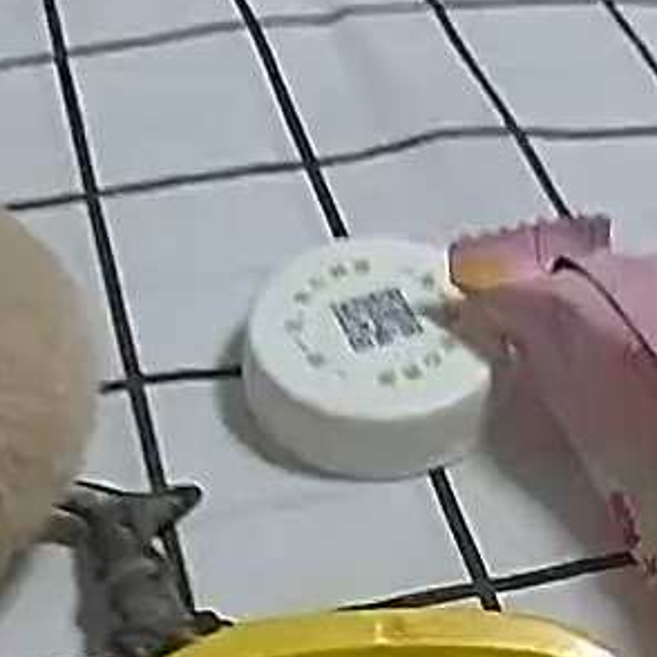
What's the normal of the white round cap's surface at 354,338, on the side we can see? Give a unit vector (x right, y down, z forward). (-0.01, -0.69, -0.73)
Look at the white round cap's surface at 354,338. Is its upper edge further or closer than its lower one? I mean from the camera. further
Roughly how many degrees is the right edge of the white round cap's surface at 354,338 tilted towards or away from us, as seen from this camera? away from us by 1°
